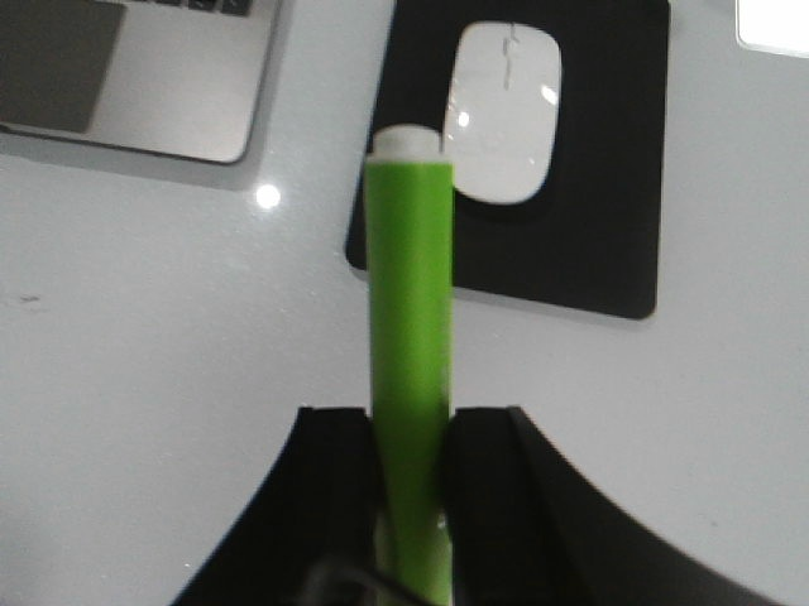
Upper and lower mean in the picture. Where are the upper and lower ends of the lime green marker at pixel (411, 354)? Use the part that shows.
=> (409, 125) and (413, 604)
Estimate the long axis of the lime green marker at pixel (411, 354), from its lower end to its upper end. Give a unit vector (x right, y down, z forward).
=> x=-0.01, y=-0.96, z=-0.27
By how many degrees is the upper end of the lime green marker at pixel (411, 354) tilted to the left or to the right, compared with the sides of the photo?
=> 0 degrees.
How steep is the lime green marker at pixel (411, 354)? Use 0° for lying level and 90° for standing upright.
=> 32 degrees.
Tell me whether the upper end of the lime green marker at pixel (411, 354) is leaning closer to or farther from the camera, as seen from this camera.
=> Closer.
